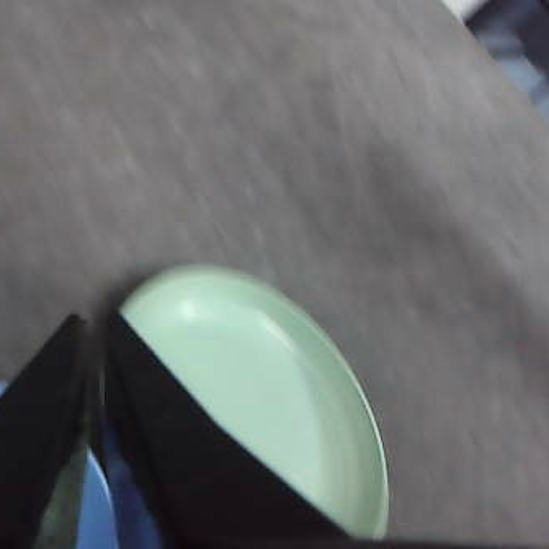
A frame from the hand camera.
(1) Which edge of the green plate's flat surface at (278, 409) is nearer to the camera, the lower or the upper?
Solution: the lower edge
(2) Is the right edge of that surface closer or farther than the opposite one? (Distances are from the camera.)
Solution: farther
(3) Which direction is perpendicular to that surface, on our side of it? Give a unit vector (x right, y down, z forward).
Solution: [0.59, -0.43, -0.68]
